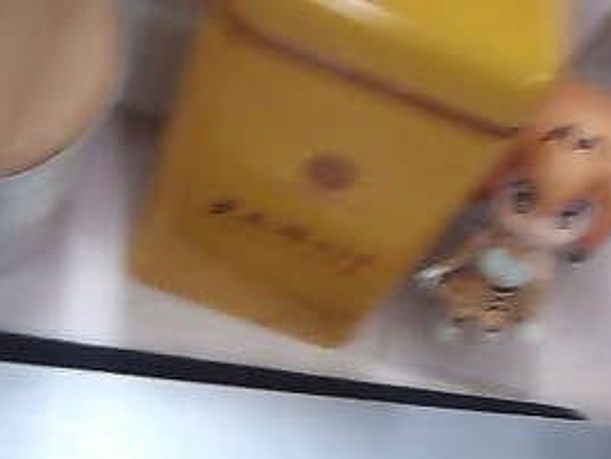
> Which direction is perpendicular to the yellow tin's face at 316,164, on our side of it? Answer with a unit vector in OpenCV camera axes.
[-0.16, 0.78, -0.61]
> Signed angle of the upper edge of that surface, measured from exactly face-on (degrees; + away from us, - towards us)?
-49
